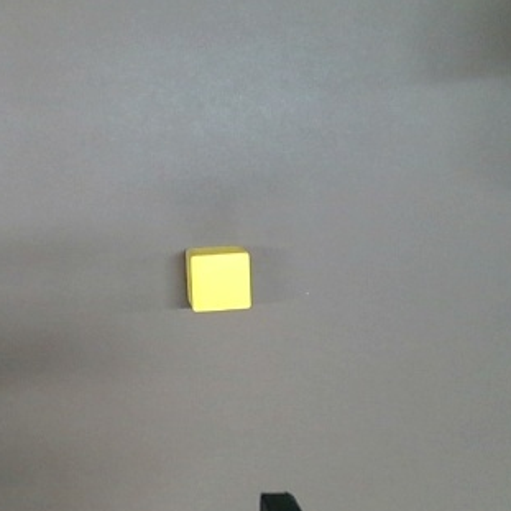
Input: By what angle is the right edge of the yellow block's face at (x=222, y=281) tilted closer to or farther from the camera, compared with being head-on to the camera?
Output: farther by 4°
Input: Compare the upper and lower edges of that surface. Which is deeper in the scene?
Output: lower
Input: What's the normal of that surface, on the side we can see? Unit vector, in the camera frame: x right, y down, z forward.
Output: (0.12, 0.16, -0.98)
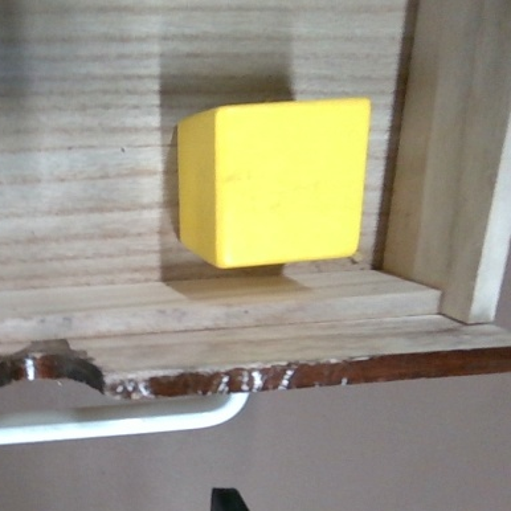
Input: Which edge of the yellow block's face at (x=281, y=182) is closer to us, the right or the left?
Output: left
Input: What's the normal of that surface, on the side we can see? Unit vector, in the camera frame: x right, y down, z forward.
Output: (0.36, 0.17, -0.92)
